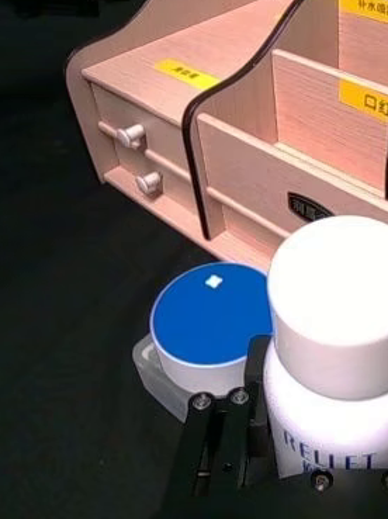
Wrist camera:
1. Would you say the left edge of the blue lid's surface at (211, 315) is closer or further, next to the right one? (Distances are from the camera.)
Further.
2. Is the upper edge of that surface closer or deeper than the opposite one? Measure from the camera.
Deeper.
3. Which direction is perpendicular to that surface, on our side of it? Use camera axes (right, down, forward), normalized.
[-0.14, -0.68, -0.72]
